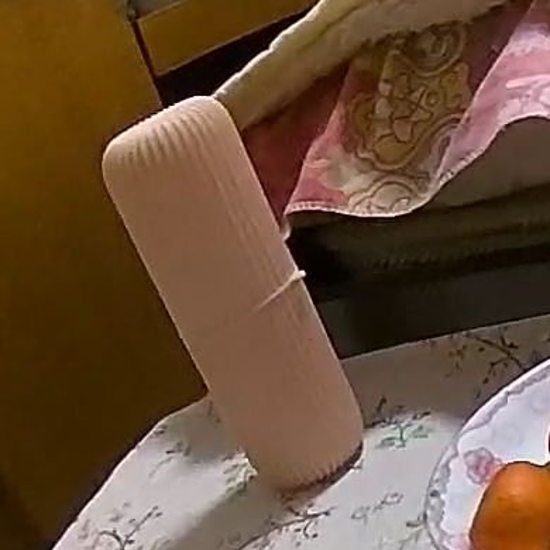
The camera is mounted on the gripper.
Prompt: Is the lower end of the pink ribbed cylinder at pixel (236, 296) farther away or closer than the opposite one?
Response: farther away

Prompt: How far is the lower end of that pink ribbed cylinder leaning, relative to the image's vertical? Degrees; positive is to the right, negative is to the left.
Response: 25

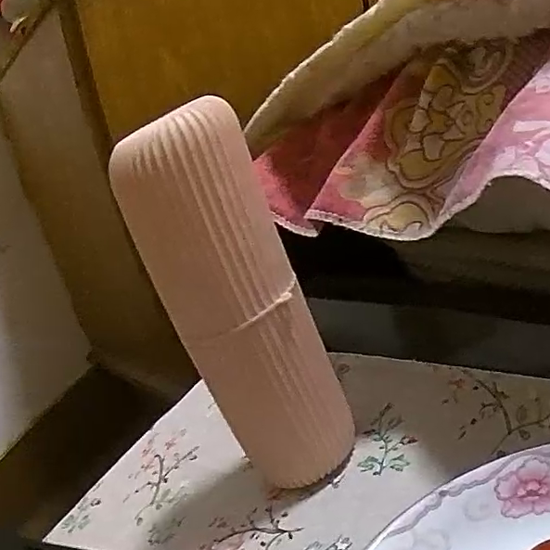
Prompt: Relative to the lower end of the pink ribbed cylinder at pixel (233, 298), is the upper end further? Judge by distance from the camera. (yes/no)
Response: no

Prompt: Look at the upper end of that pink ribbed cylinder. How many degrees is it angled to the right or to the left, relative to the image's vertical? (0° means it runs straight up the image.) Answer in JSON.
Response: {"direction": "left", "degrees": 24}

